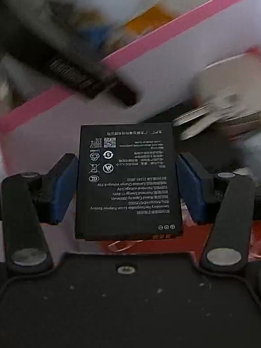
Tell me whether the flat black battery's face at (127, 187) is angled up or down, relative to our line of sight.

Up.

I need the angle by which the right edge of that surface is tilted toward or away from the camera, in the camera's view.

2 degrees toward.

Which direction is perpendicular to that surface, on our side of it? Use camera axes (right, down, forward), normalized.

(-0.02, -0.49, -0.87)

